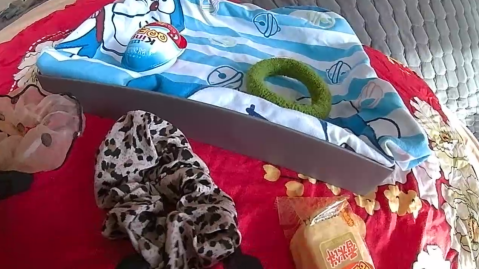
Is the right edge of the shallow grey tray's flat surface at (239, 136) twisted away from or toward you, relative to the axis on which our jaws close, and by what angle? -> 19° toward me
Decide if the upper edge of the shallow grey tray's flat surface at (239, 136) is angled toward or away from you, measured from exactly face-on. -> Toward me
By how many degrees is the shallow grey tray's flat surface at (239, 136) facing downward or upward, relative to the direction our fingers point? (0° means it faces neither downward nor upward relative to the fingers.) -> 41° downward
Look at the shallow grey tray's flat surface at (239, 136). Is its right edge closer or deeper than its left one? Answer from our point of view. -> Closer
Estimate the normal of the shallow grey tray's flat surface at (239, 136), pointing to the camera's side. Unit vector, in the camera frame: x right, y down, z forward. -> (-0.20, 0.67, -0.72)
